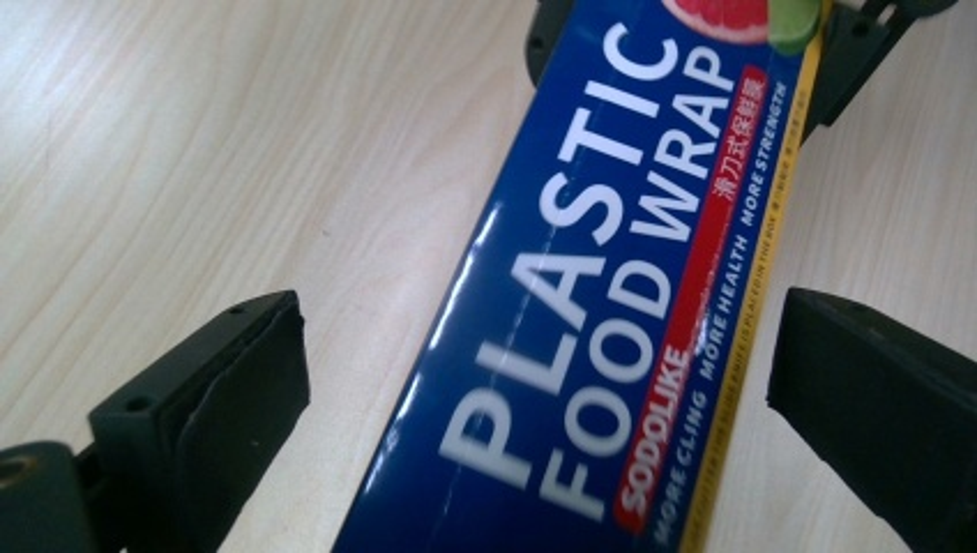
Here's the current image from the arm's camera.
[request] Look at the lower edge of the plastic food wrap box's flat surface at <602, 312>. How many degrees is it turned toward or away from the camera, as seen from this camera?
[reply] Toward the camera by 11 degrees.
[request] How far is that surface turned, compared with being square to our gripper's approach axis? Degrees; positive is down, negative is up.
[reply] -32
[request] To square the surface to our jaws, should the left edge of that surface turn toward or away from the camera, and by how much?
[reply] Turn it away from the camera by 3 degrees.
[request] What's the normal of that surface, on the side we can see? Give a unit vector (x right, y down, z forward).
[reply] [0.06, -0.25, -0.97]
